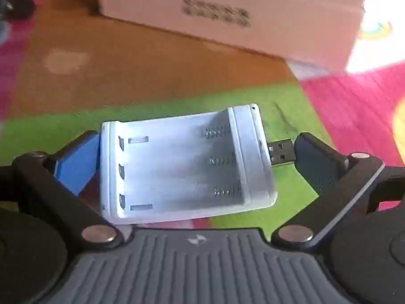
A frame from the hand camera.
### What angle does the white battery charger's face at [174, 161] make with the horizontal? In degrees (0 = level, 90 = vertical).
11 deg

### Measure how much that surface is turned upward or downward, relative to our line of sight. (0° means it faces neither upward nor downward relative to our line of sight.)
22 deg upward

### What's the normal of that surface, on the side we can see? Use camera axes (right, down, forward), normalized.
[-0.03, -0.40, -0.91]

